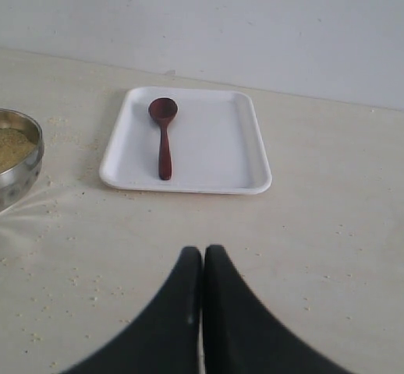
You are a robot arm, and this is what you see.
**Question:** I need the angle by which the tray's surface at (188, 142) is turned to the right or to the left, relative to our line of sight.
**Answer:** Right by 5 deg.

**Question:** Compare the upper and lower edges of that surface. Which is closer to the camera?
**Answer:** Lower.

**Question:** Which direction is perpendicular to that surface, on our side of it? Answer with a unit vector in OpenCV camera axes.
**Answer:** [0.06, -0.77, -0.63]

